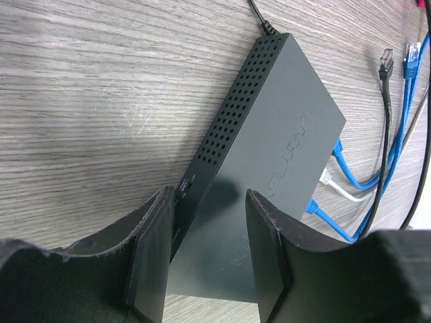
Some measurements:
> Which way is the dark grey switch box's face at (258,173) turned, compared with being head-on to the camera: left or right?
Right.
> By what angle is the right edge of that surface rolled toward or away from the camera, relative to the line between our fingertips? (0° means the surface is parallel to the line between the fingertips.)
35° away.
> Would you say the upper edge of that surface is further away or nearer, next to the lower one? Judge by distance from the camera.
Nearer.
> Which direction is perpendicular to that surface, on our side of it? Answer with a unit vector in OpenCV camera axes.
(0.58, 0.22, -0.78)
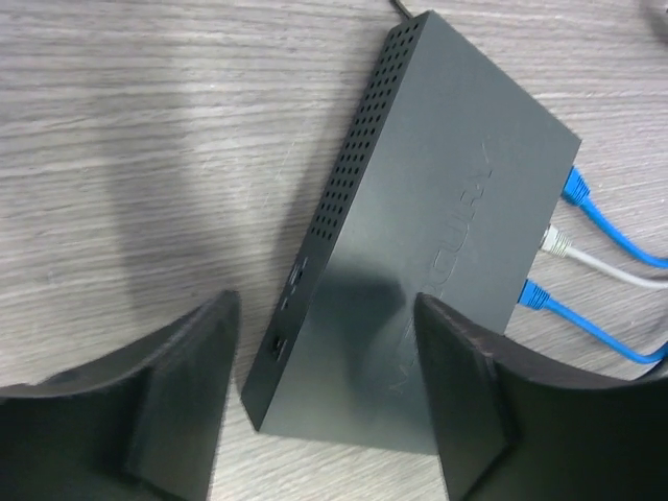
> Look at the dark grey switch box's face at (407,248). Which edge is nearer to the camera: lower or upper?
Upper.
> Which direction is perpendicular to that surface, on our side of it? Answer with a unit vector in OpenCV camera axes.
(0.43, 0.19, -0.88)
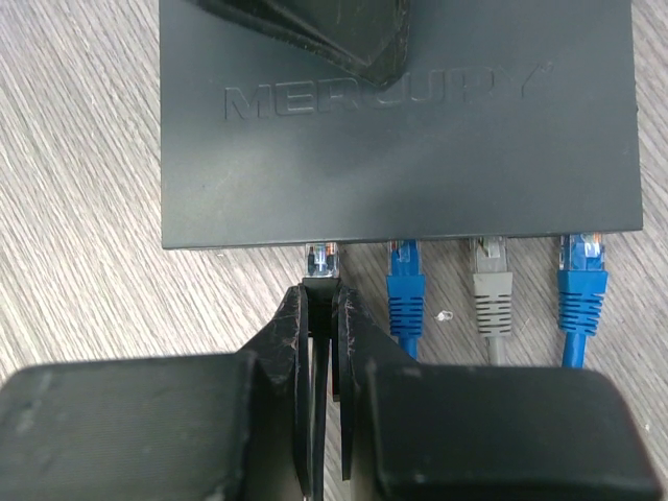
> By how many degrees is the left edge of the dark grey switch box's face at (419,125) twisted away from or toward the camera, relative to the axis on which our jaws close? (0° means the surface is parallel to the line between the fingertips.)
7° away.
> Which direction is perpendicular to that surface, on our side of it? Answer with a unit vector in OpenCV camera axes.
(-0.13, -0.04, -0.99)
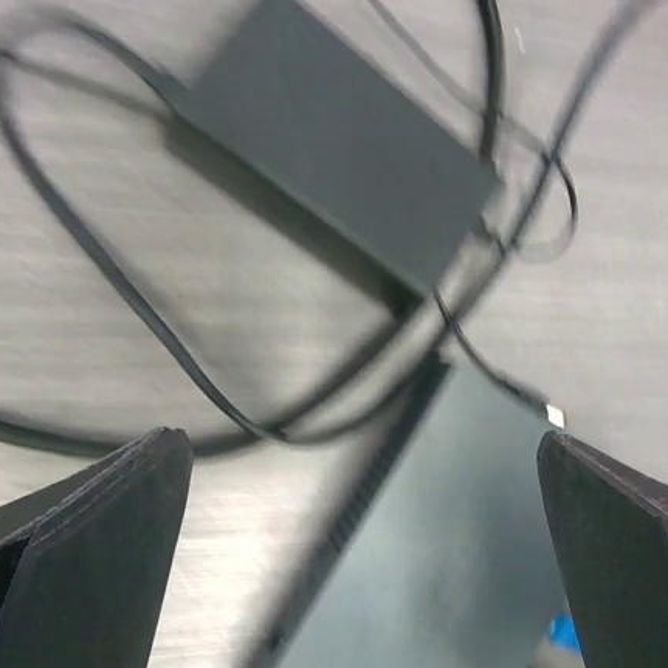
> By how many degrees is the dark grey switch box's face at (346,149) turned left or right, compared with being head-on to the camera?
18° right.
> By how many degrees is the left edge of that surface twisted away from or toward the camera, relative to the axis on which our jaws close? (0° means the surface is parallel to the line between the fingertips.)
20° toward.
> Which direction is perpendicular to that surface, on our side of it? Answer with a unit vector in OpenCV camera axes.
(0.28, -0.04, -0.96)
